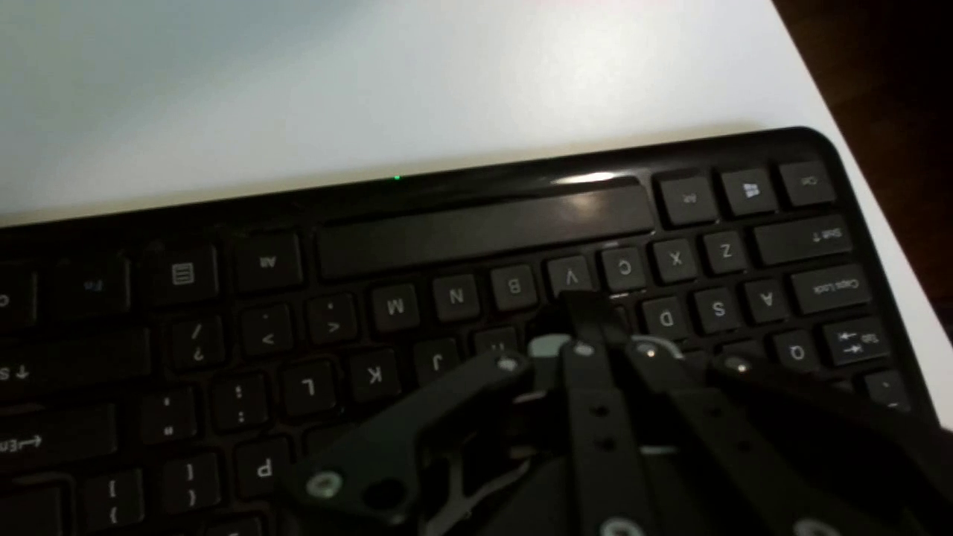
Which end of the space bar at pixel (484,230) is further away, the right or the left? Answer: Right.
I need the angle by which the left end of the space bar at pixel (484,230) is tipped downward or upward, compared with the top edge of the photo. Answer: Down by 9 deg.
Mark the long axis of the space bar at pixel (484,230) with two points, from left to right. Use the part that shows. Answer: (319,256) and (651,203)
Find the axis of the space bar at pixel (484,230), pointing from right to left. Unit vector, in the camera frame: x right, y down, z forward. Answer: x=-0.97, y=0.17, z=-0.16
